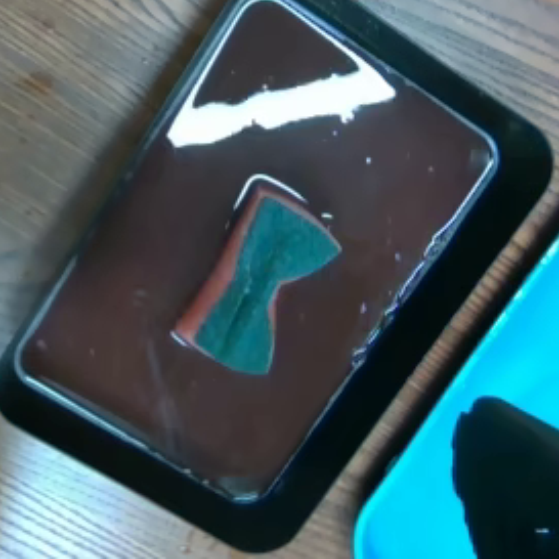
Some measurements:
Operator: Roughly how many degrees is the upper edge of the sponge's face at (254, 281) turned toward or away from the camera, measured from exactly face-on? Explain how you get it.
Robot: Normal (right, down, forward): [0.22, 0.27, -0.94]
Result: 16 degrees toward the camera
